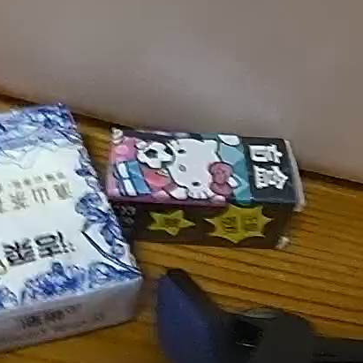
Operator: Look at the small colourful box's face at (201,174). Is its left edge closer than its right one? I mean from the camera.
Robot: yep
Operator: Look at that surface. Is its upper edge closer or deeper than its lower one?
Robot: deeper
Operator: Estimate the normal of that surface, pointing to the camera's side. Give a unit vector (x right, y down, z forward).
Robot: (0.15, -0.62, -0.77)
